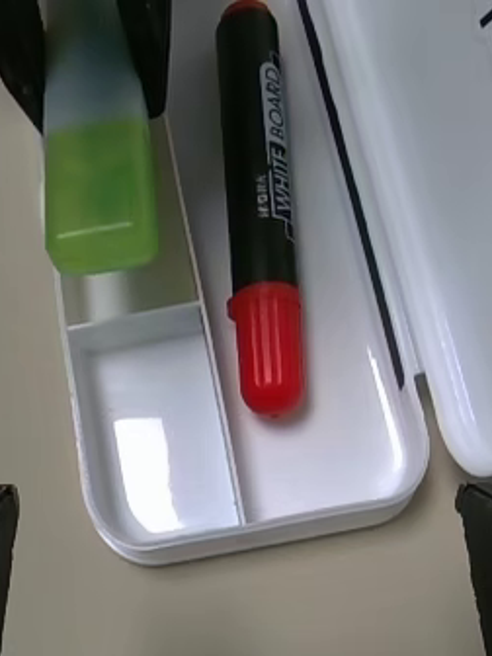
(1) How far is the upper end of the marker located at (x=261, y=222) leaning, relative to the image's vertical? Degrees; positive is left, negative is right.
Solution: 5
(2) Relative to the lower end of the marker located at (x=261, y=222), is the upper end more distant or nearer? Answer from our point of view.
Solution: More distant.
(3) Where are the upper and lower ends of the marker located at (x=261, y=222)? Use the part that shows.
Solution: (x=243, y=0) and (x=276, y=416)
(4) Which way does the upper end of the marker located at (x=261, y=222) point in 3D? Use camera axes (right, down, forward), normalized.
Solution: (-0.07, -0.91, 0.40)
